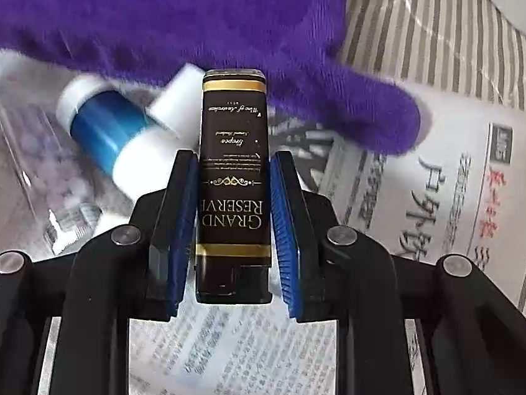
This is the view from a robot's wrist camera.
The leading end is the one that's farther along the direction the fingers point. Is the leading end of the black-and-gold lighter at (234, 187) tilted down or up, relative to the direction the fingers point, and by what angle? 42 degrees up
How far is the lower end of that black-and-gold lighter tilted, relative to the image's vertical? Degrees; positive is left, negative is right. -1
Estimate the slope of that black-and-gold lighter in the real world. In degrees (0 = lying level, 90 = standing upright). 2 degrees
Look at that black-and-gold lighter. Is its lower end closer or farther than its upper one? closer
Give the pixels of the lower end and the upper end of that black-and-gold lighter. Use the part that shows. (236, 304) and (232, 69)
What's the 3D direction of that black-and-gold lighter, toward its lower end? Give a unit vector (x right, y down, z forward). [0.04, 0.97, -0.23]
